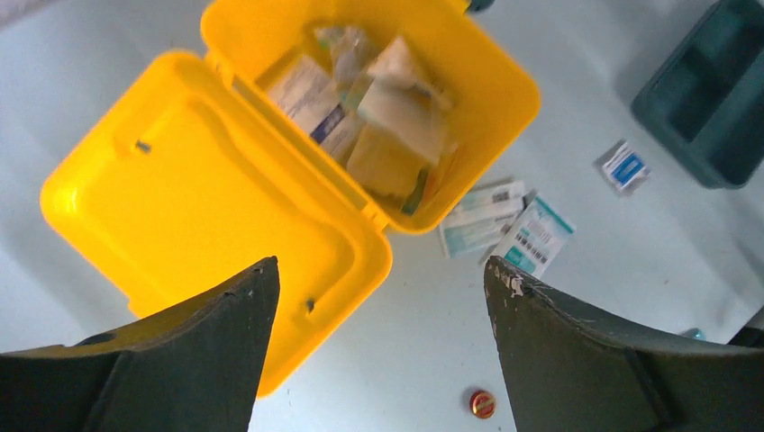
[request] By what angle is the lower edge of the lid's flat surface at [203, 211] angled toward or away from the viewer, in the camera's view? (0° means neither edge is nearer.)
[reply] Away by 1 degree
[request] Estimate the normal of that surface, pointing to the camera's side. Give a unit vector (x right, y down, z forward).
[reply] x=0.02, y=0.02, z=-1.00
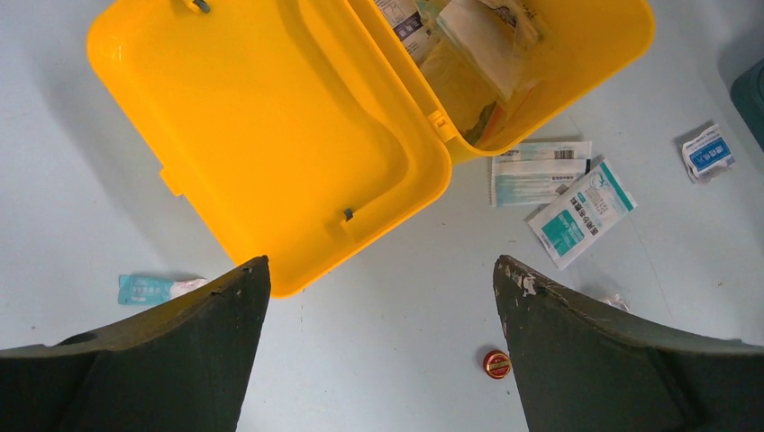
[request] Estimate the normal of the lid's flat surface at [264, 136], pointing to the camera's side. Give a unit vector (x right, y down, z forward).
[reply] x=-0.04, y=0.12, z=-0.99
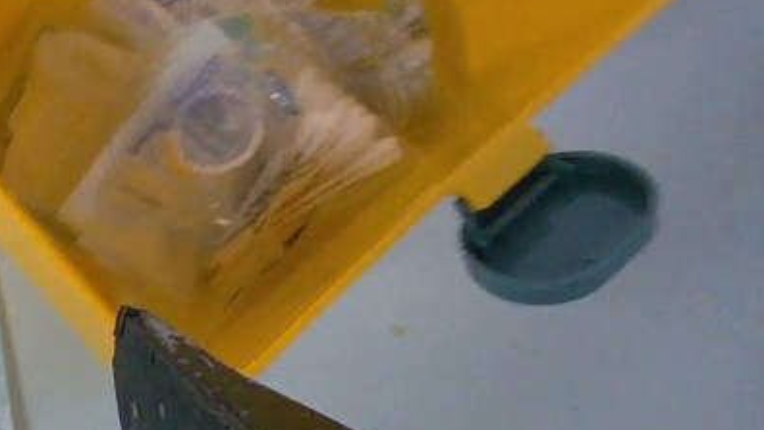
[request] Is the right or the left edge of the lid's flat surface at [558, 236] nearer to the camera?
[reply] Left
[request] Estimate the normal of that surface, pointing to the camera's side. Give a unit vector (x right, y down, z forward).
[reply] x=0.08, y=-0.49, z=-0.87
